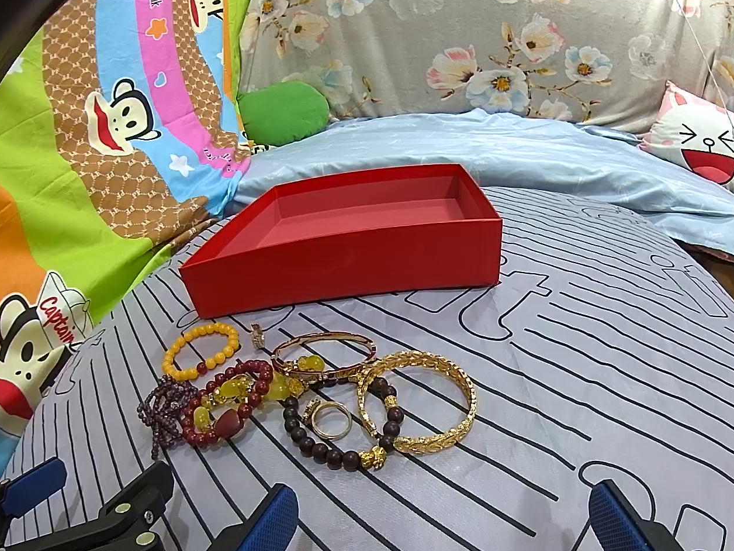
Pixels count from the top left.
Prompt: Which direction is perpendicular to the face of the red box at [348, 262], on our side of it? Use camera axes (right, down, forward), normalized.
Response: (-0.11, 0.49, -0.86)

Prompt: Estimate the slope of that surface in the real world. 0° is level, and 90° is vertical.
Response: 89°.

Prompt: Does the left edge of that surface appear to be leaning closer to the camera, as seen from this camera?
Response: No.

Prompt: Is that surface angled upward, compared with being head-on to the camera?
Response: No.

